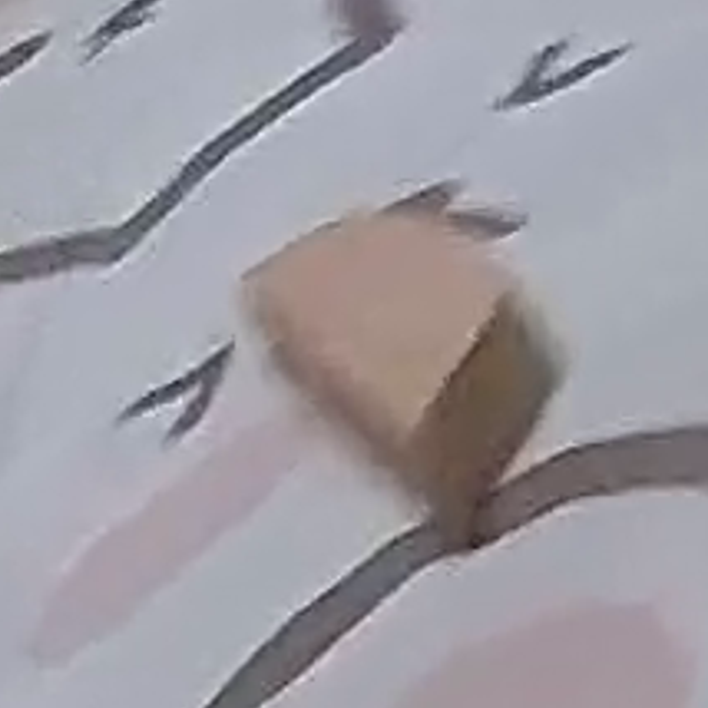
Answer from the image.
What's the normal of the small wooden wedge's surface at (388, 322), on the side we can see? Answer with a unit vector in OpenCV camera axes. [-0.49, -0.78, -0.39]
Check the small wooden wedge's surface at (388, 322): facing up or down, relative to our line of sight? up
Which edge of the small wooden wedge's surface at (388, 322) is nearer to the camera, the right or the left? the right edge
